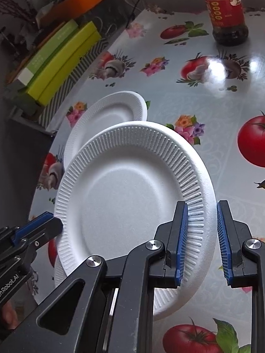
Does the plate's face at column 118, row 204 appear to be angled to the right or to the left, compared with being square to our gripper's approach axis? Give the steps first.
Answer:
Normal (right, down, forward): x=-0.55, y=-0.19, z=-0.81
Fingers: x=0.32, y=-0.35, z=0.88
Result: left
